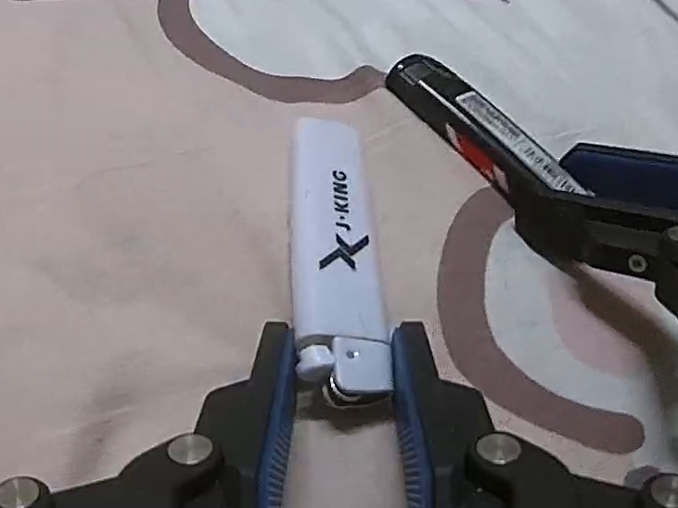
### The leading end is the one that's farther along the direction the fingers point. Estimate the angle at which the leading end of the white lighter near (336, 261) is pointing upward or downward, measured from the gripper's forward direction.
33 degrees up

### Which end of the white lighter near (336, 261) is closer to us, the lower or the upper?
lower

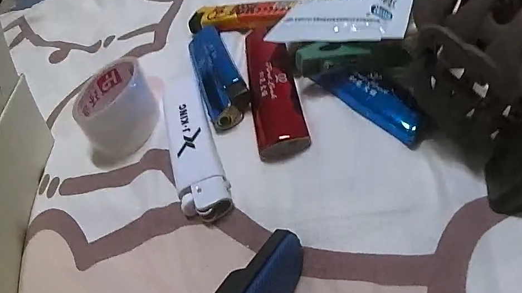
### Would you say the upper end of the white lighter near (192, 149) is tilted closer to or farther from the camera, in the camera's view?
farther

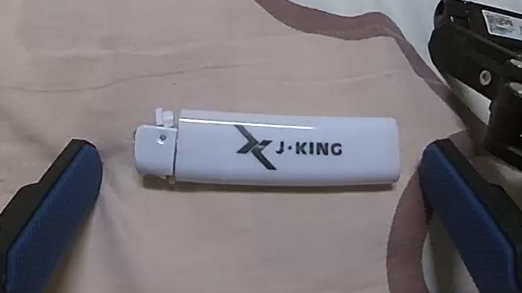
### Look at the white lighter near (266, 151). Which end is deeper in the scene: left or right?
right

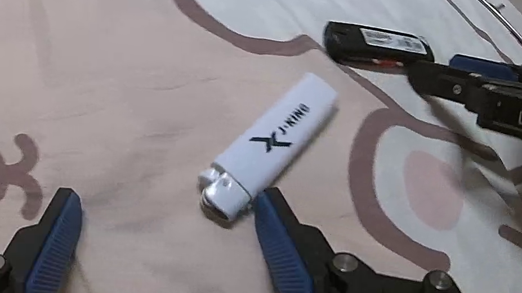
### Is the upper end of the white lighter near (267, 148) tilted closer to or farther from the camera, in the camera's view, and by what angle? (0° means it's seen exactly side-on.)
34 degrees farther

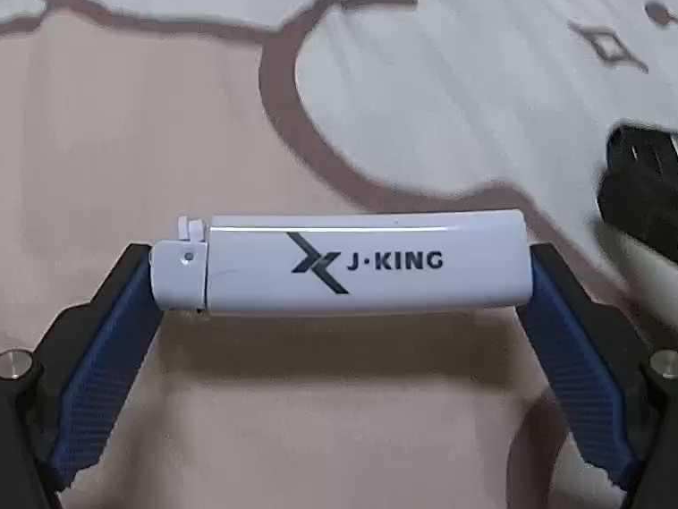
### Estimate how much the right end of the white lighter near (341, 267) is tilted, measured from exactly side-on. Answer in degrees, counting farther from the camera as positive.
0

